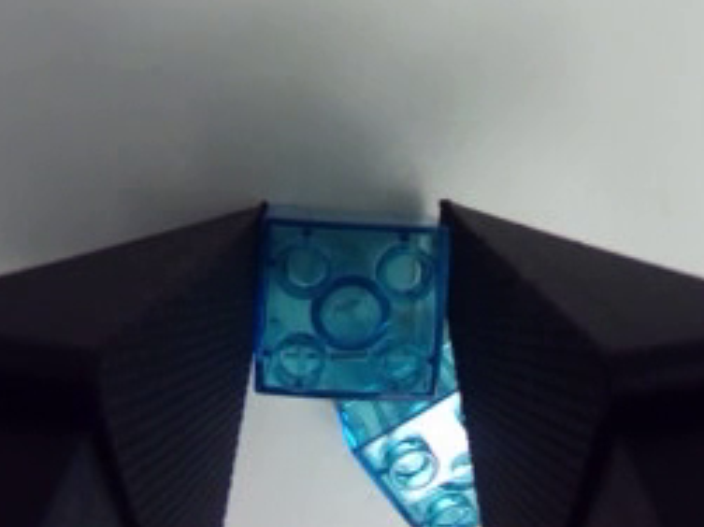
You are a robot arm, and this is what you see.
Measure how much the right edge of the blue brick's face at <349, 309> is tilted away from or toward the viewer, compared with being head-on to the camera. Away by 1°
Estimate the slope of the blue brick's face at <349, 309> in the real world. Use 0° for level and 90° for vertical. 11°
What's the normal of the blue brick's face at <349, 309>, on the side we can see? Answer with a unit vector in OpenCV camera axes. (0.03, 0.06, -1.00)
